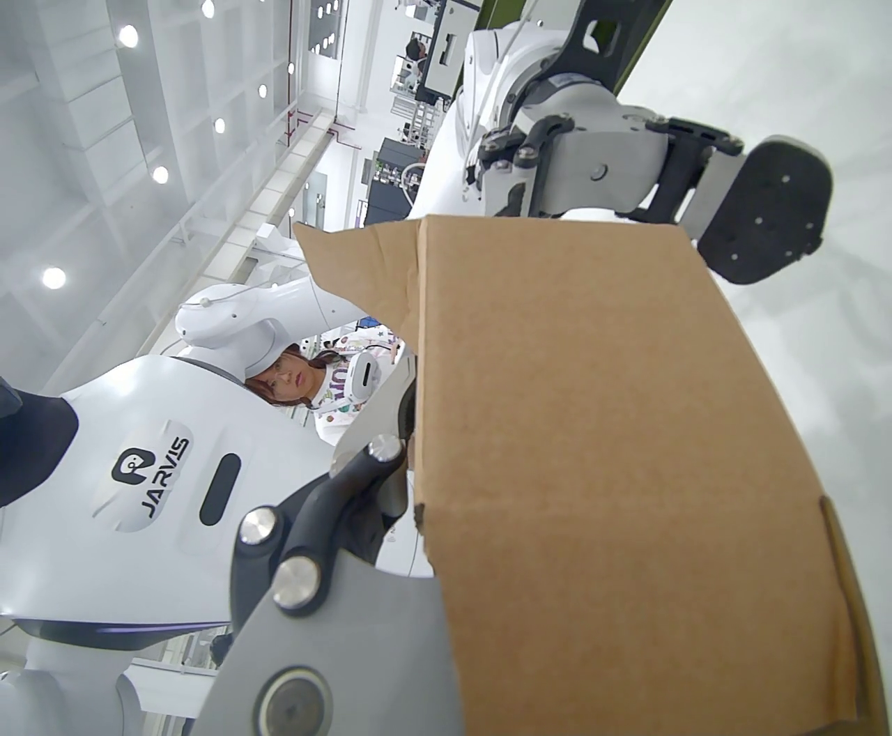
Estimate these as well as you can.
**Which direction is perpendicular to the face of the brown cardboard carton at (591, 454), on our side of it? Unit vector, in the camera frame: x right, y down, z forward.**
[0.05, -0.48, -0.88]

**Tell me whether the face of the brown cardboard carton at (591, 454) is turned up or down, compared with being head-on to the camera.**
Up.

